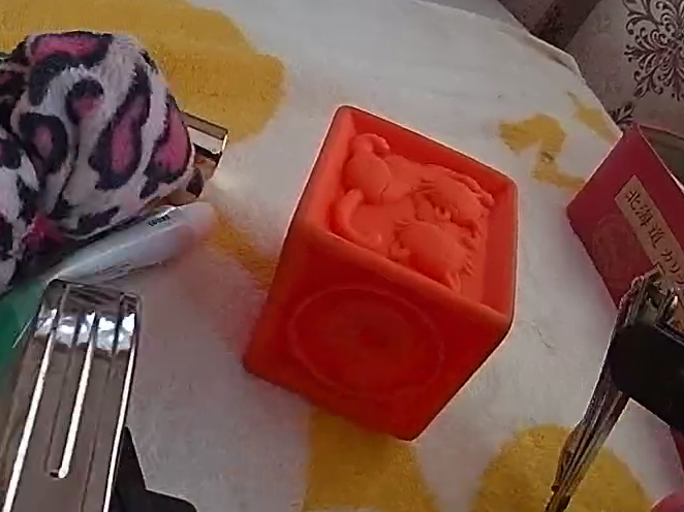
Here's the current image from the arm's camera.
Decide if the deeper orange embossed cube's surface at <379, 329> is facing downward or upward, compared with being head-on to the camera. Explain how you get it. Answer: Normal (right, down, forward): [-0.19, 0.63, -0.75]
Result: Downward.
